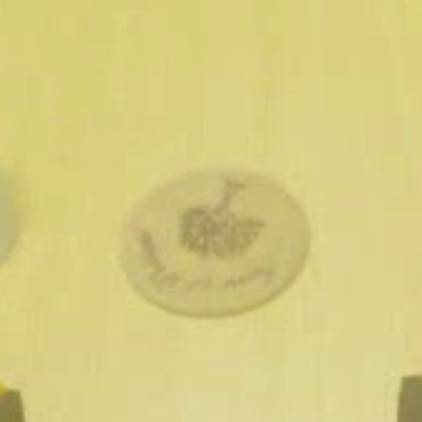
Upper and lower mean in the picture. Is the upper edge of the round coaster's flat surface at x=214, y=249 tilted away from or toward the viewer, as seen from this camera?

away from the viewer

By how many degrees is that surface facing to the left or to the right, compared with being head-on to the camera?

to the left by 8°

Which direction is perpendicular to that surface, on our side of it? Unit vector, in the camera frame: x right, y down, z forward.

(-0.12, -0.56, -0.82)

